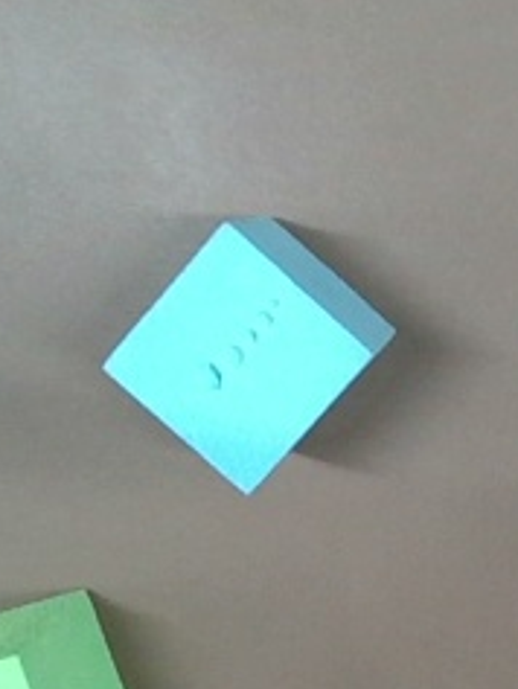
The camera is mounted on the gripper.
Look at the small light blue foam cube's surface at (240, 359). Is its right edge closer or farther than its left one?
closer

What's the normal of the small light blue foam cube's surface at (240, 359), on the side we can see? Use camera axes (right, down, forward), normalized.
[-0.23, 0.09, -0.97]

